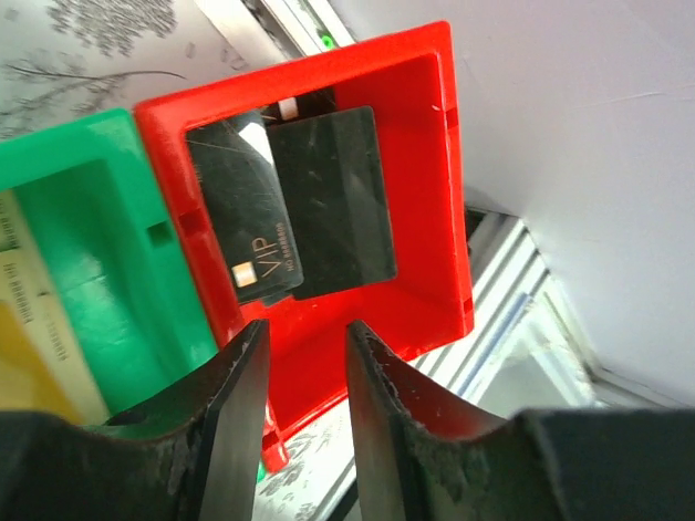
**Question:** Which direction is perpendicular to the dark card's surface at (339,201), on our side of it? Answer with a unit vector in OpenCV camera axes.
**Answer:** (0.08, 0.36, -0.93)

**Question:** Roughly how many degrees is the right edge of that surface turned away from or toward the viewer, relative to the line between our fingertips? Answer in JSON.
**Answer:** {"direction": "away", "degrees": 1}

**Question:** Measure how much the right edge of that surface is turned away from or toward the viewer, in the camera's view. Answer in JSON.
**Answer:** {"direction": "away", "degrees": 4}

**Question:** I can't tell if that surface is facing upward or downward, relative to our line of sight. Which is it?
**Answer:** Down

